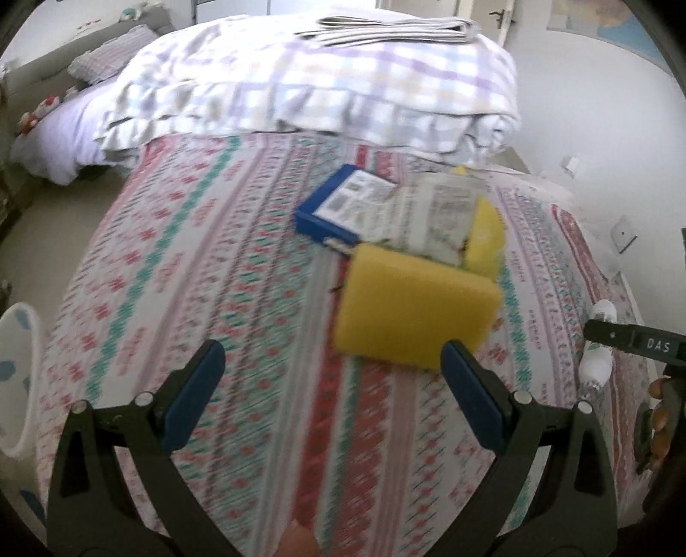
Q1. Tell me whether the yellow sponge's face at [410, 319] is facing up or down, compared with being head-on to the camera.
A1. Down.

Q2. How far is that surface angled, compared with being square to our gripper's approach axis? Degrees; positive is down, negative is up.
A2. 6

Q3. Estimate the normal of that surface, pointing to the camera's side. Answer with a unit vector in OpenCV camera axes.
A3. x=-0.13, y=0.39, z=-0.91

